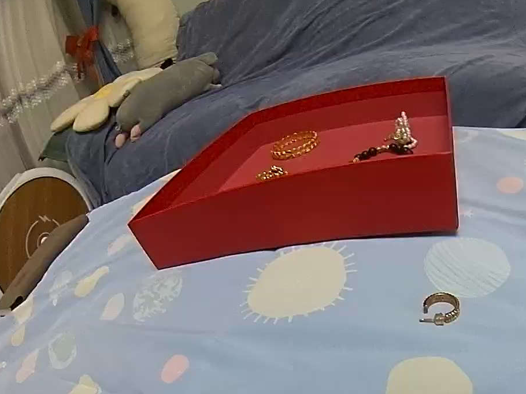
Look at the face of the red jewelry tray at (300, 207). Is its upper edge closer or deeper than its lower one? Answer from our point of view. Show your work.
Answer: Normal (right, down, forward): (-0.35, 0.52, -0.78)
Result: closer
